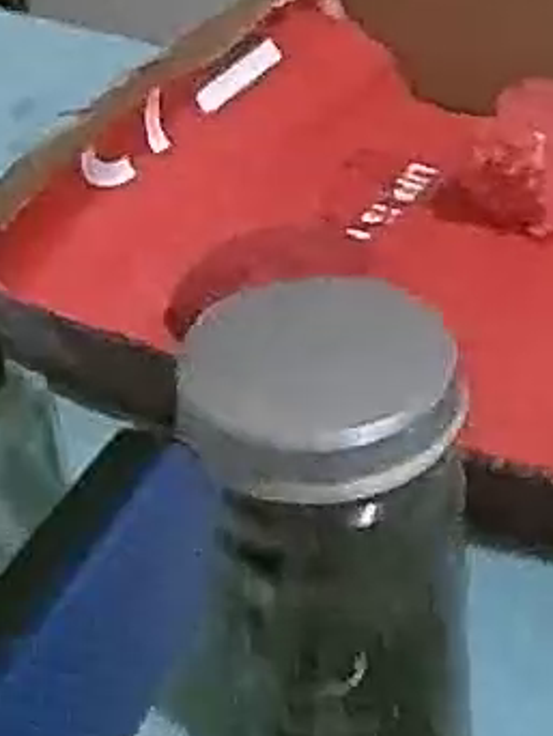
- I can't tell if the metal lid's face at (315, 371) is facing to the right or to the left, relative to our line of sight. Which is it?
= Left.
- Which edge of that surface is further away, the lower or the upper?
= Upper.
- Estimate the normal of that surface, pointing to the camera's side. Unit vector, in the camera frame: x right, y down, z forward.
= (-0.10, -0.79, -0.60)
